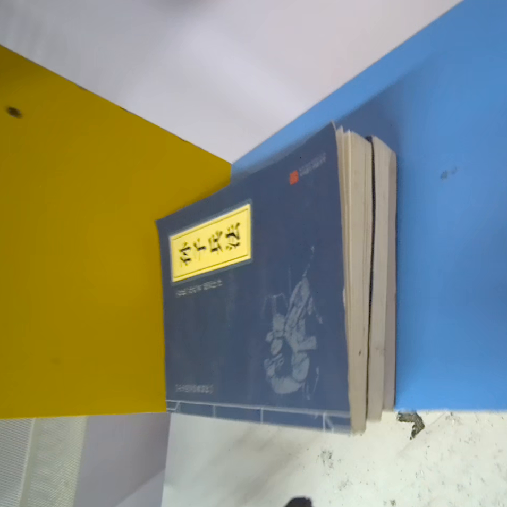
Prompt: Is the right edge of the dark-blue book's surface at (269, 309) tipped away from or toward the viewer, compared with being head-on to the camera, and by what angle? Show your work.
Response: Normal (right, down, forward): [-0.85, -0.13, -0.51]
Result: 57° toward the viewer

